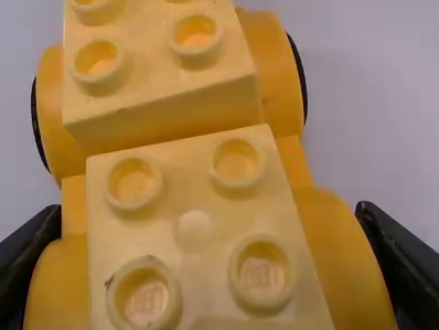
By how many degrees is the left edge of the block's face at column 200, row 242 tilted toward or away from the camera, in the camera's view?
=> away from the camera by 4°
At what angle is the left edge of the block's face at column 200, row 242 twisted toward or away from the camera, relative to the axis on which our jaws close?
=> away from the camera by 1°
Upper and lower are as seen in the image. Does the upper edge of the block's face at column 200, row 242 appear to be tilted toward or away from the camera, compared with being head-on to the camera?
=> away from the camera
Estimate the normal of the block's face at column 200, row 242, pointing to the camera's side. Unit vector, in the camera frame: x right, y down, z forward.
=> (-0.02, -0.40, -0.92)
